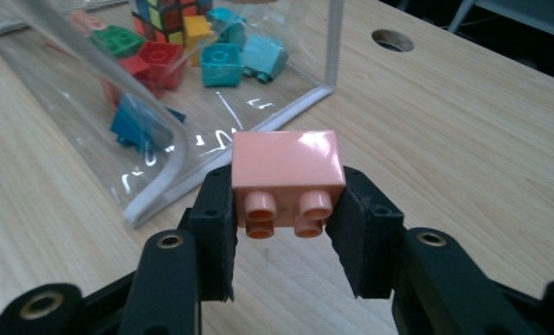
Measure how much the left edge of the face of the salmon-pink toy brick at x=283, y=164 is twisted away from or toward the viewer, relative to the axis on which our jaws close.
0°
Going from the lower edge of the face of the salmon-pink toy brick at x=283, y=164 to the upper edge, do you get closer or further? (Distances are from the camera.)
further
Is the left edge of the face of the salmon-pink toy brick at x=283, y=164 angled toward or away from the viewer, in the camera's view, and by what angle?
5° toward
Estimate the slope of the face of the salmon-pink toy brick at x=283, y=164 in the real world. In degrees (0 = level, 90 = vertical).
9°
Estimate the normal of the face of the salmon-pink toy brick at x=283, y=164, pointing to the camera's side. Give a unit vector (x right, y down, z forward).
x=0.06, y=-0.53, z=-0.85
